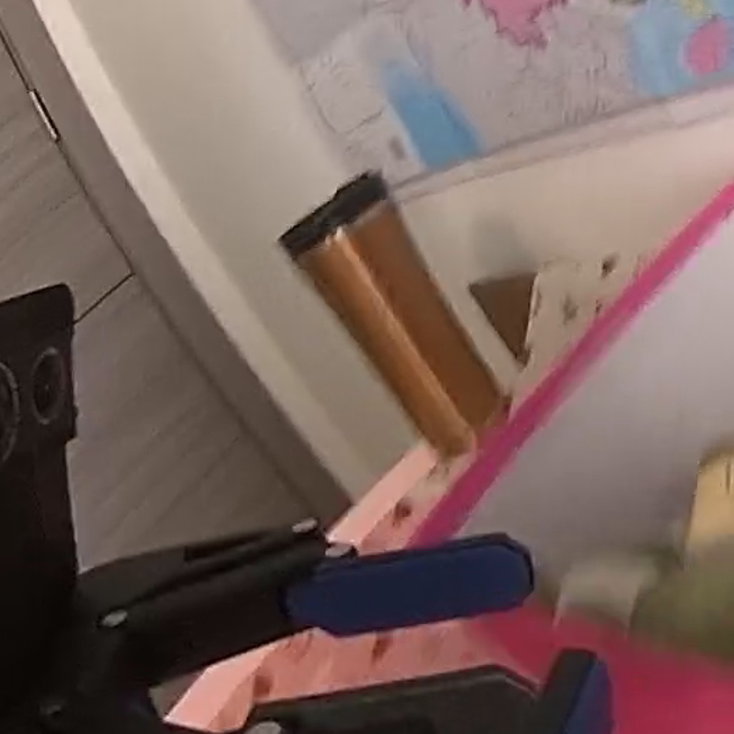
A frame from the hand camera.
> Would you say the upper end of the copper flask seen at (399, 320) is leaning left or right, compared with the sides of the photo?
left
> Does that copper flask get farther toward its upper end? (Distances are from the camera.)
nope
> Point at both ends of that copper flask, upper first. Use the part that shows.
(322, 199) and (482, 440)
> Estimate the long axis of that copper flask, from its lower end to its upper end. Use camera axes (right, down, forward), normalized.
[-0.57, -0.77, -0.28]
